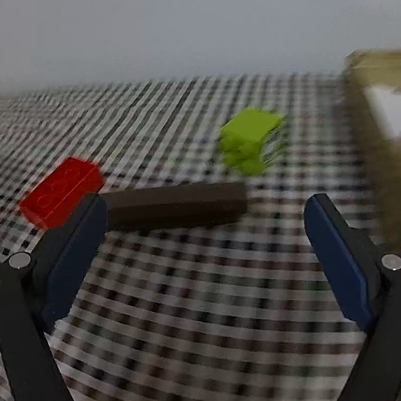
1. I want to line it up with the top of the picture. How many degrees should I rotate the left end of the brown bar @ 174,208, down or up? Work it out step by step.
Ends: left 102,213; right 247,199
Result: Turn it 5° up
